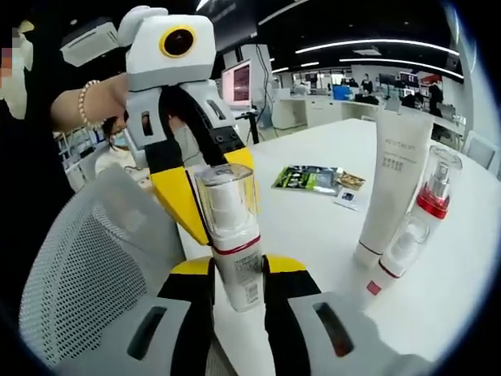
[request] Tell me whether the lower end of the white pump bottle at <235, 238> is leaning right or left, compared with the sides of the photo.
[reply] Right
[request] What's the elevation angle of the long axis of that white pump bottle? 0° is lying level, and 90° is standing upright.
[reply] 73°
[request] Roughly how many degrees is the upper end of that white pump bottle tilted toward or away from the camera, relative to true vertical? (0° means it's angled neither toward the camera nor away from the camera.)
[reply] Away by 16°
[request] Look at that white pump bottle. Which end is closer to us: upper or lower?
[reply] Upper
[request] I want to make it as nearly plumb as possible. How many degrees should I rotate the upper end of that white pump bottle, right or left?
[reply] Turn it left by 5°
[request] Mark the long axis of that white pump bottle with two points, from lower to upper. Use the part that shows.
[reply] <251, 310> and <221, 164>
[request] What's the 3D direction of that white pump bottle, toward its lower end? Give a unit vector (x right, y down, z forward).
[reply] x=0.15, y=0.96, z=0.24
